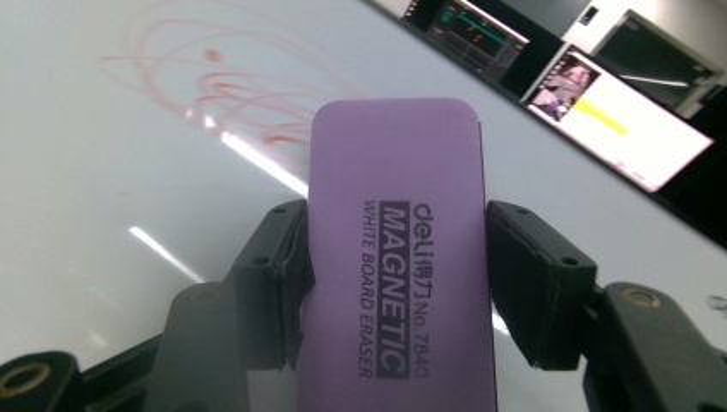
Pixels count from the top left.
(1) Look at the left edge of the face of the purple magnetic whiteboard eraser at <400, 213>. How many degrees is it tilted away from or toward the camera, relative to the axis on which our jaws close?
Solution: 2° away
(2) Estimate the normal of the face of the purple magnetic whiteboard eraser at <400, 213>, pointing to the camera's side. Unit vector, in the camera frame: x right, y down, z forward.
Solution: x=-0.02, y=-0.13, z=-0.99
